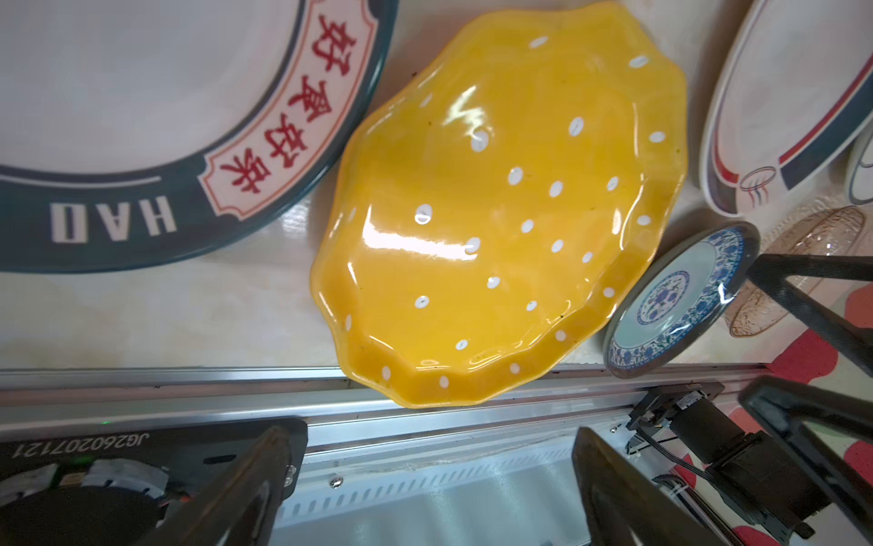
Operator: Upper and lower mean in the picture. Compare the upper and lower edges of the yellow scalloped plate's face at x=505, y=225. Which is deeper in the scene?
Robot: lower
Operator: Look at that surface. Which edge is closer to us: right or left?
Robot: left
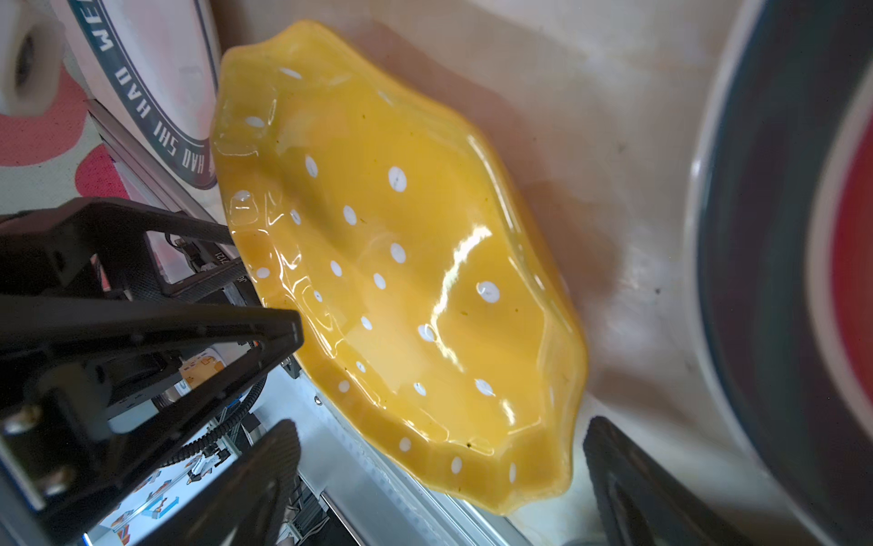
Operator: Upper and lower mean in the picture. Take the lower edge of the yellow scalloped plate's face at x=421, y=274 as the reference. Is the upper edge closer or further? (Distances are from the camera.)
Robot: closer
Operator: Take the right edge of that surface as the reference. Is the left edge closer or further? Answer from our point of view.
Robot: further
